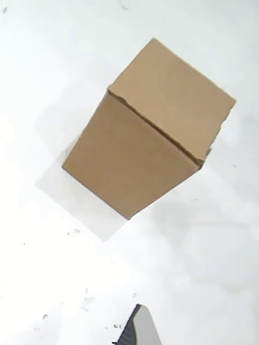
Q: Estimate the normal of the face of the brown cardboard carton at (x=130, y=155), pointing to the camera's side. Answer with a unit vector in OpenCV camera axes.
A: [-0.35, 0.59, -0.73]
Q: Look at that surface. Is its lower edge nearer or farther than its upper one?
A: farther
